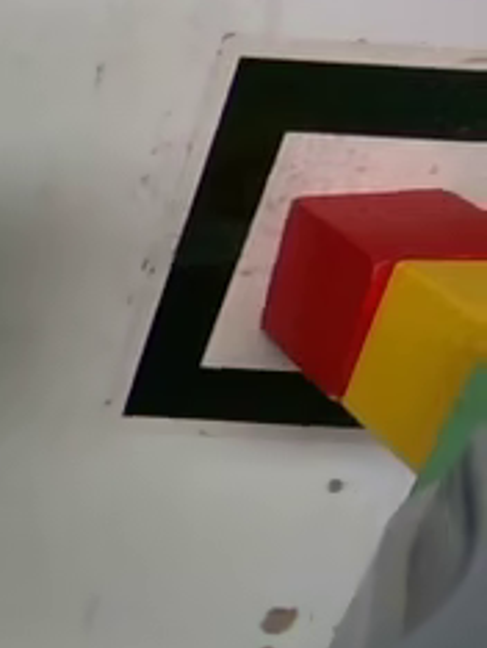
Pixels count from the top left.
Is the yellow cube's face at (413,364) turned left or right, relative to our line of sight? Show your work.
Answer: Normal (right, down, forward): (-0.86, 0.10, -0.50)
Result: Left.
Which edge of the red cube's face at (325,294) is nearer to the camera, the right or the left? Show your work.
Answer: Normal (right, down, forward): (-0.84, 0.14, -0.53)
Result: The right edge.
